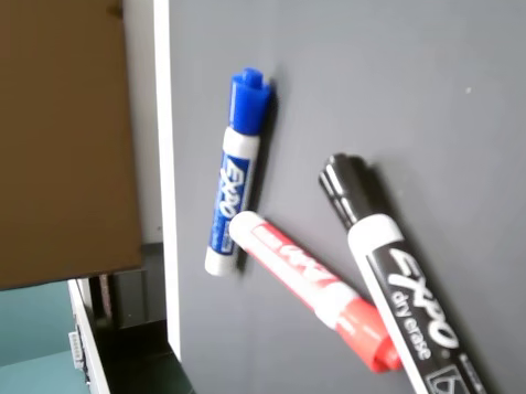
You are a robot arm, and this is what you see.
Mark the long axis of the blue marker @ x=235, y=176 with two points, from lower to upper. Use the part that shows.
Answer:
x=214, y=275 and x=257, y=69
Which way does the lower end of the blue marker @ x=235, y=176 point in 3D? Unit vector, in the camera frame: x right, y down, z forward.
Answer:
x=-0.23, y=0.82, z=0.53
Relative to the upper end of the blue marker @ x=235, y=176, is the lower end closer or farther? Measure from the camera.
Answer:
Farther.
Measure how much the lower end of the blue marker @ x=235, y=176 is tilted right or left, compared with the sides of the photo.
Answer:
12 deg left.
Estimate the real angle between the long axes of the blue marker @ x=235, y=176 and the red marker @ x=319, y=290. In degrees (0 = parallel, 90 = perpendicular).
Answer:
71 deg.
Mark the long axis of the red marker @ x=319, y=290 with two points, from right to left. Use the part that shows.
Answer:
x=403, y=363 and x=234, y=217
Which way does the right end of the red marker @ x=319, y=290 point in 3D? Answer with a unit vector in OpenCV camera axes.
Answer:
x=0.41, y=0.28, z=-0.87
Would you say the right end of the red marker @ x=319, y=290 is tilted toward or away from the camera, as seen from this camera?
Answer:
Toward the camera.
